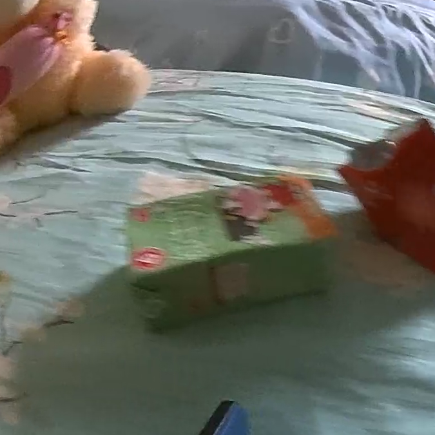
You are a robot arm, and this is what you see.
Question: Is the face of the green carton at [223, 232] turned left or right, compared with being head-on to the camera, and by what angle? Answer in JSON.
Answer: {"direction": "left", "degrees": 6}

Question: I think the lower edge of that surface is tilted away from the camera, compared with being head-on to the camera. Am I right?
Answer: no

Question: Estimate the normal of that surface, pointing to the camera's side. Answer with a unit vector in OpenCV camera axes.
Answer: x=-0.07, y=-0.78, z=-0.62

